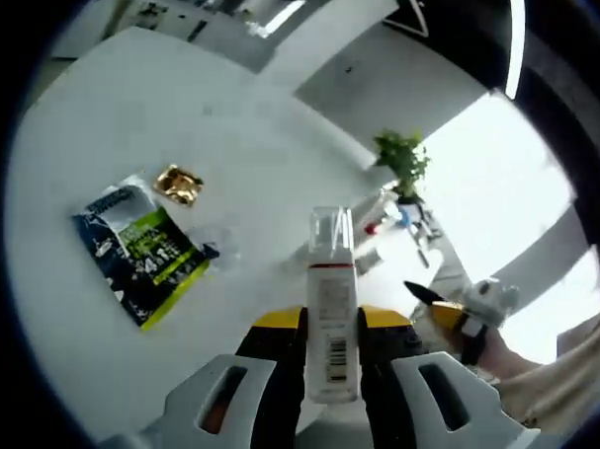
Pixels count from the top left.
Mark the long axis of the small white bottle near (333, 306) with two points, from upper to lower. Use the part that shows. (329, 206) and (336, 403)
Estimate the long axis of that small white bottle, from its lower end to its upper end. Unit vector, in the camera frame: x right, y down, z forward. (0.02, -0.90, 0.43)
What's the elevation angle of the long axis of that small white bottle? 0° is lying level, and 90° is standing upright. 15 degrees
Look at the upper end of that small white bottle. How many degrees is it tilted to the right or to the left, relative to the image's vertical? 2 degrees left
